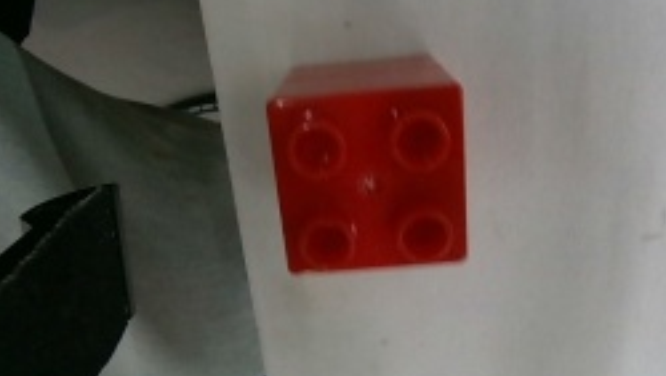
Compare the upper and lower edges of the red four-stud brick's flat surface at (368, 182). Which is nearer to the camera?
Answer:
Upper.
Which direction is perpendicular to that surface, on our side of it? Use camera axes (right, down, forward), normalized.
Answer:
(-0.03, 0.28, -0.96)
